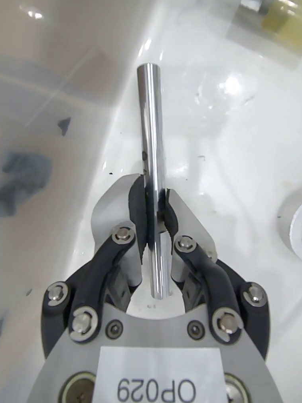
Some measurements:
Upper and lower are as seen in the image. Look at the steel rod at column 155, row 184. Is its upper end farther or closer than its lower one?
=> closer
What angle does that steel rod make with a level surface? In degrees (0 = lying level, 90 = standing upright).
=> 1 degree
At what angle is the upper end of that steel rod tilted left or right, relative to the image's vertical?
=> left by 3 degrees
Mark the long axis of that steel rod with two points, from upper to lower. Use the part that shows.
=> column 148, row 62 and column 161, row 298
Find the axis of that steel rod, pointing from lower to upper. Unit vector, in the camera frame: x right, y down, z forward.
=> [-0.06, -0.97, -0.25]
